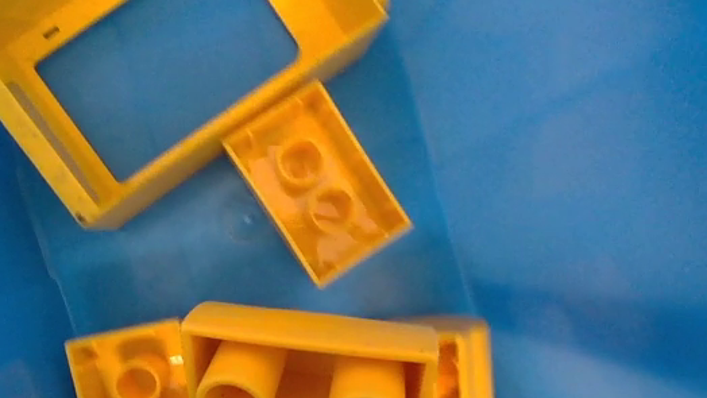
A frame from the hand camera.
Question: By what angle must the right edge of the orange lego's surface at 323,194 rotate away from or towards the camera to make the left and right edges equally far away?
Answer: turn it 3 degrees towards the camera

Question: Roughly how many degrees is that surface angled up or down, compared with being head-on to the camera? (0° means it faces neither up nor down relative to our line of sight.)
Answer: 3 degrees up

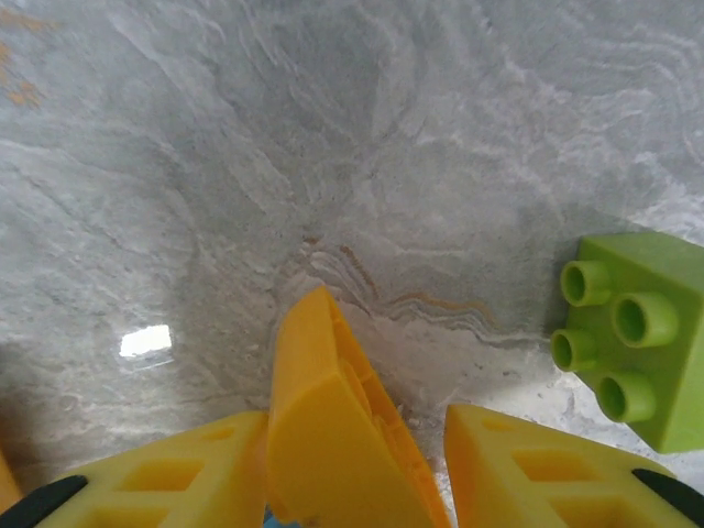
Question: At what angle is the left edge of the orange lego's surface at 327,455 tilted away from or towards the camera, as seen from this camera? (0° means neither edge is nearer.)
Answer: 5 degrees towards

